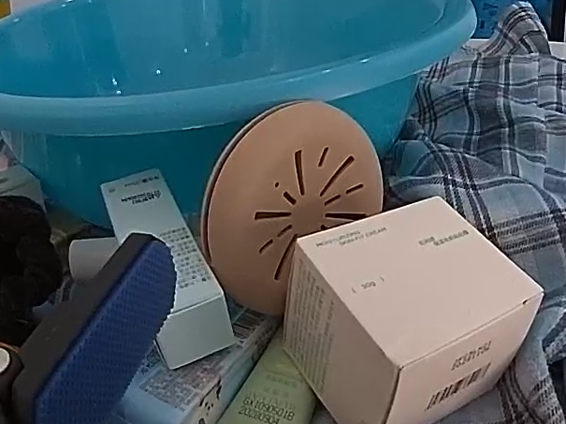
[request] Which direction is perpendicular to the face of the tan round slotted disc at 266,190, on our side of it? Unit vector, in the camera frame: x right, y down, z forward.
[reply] (0.60, 0.23, -0.76)
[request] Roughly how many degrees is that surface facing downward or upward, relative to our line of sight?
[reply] 15 degrees downward.
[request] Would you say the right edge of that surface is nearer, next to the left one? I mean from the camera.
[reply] No.
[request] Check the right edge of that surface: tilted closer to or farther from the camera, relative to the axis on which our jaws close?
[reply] Farther from the camera.
